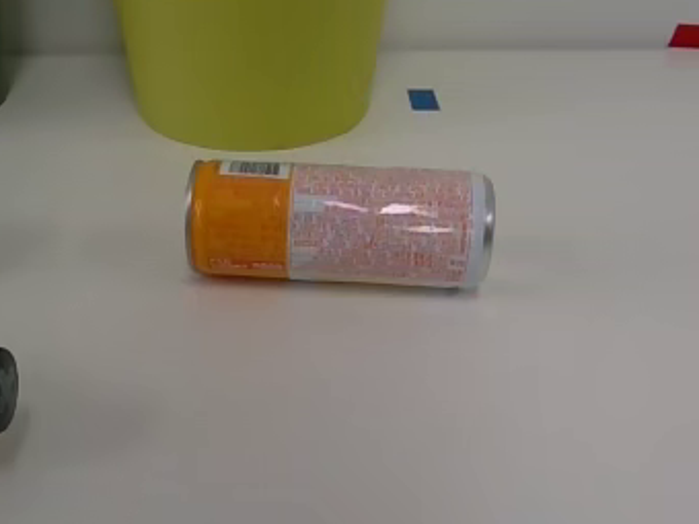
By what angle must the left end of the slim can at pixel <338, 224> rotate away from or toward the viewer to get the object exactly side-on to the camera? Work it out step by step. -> Ends: left <186, 216>; right <493, 233>
Axis, right to left (right, down, forward): [-1.00, -0.06, 0.00]
Result: Turn it 1 deg toward the viewer.
